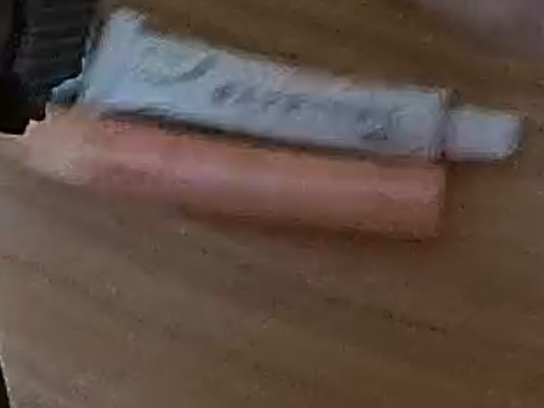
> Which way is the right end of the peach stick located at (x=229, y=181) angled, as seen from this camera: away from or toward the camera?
Toward the camera
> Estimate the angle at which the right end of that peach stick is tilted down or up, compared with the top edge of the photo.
Down by 10 deg
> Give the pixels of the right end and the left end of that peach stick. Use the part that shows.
(x=446, y=209) and (x=16, y=133)
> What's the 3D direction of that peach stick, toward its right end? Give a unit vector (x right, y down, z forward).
[0.97, 0.16, -0.20]
